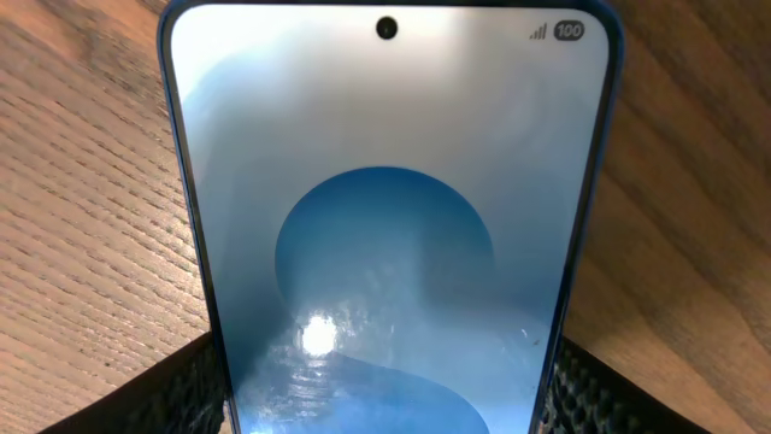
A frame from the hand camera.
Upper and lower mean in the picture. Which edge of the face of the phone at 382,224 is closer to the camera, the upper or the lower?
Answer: upper
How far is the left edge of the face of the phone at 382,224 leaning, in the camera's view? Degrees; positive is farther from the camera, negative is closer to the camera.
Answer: 3
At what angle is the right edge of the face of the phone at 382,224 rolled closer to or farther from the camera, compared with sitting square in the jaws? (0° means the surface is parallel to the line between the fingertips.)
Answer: 2 degrees closer
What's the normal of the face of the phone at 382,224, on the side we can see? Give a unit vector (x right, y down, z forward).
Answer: [-0.04, 0.36, -0.93]
